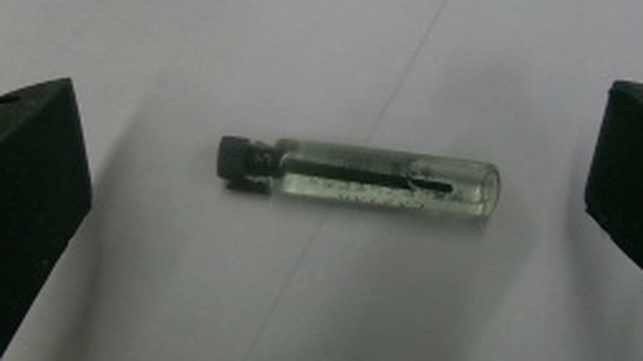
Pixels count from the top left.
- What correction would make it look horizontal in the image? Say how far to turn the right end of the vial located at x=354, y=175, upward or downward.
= Turn it upward by 6°.
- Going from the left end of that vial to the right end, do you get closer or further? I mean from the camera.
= Further.
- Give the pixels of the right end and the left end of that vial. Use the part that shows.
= x=498, y=191 and x=217, y=160
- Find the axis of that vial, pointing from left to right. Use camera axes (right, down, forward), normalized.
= (0.99, 0.11, 0.08)
